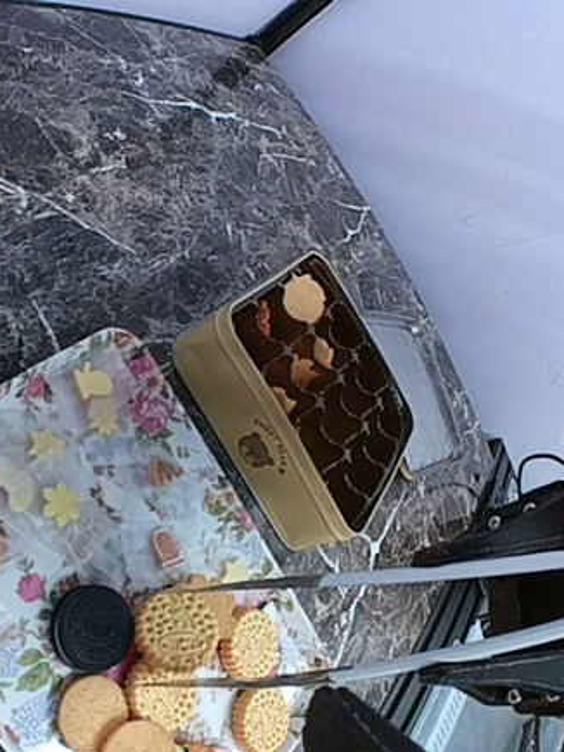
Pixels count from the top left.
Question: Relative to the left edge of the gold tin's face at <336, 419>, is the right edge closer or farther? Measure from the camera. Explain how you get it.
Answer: Normal (right, down, forward): (0.74, -0.37, -0.57)
Result: Farther

